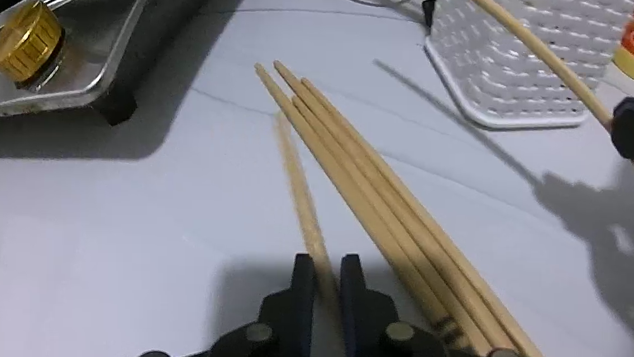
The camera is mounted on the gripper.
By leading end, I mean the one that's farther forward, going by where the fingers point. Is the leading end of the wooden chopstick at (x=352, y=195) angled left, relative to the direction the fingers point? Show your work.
Ends: upper (x=256, y=64); lower (x=447, y=327)
Axis, lower to upper (right, down, forward): x=-0.46, y=-0.68, z=0.57
Fingers: x=0.00, y=-0.27, z=0.96
Result: yes
